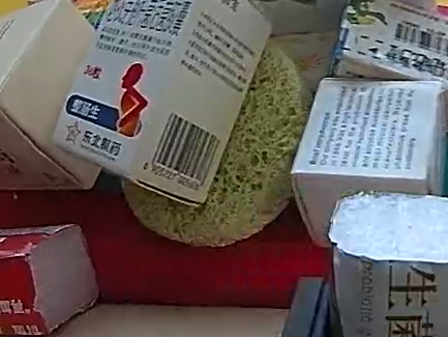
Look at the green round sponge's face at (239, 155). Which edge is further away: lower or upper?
upper
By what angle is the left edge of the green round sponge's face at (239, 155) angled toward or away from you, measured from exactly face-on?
31 degrees away
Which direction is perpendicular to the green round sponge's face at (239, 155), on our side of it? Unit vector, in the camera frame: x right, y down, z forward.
(-0.51, -0.25, -0.82)
